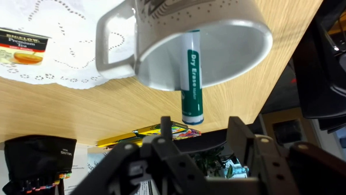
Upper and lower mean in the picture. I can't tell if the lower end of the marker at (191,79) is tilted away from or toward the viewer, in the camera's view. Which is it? Away
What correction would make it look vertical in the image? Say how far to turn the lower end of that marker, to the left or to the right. 0 degrees
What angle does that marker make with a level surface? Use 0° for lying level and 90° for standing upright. 54 degrees
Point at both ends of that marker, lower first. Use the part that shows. (191,124) and (191,30)
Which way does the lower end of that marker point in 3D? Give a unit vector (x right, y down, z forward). (0.03, 0.95, 0.30)
